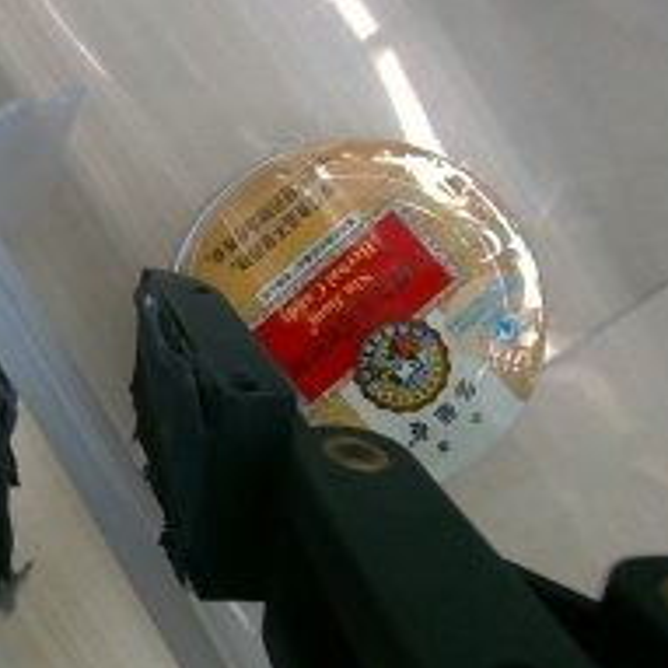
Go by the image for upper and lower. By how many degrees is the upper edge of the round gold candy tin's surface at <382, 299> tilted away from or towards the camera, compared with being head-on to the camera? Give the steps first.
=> Normal (right, down, forward): x=0.37, y=0.06, z=-0.93
Result: towards by 1 degree
